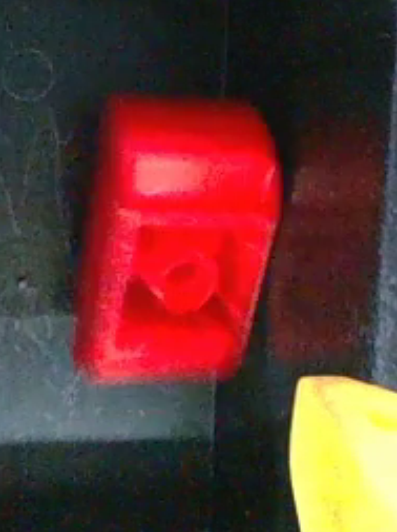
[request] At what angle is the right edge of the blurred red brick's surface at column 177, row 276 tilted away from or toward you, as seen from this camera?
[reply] away by 22°
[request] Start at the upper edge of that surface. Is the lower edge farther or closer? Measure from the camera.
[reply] farther
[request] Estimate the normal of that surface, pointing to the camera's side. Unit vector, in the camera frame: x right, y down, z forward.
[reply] x=0.35, y=0.50, z=-0.79
